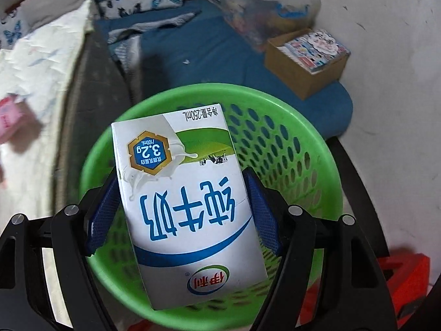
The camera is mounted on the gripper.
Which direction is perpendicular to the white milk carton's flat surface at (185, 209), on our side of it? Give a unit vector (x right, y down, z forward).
x=0.25, y=-0.24, z=-0.94
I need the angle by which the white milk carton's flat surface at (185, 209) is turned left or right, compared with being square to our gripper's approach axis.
right by 5 degrees
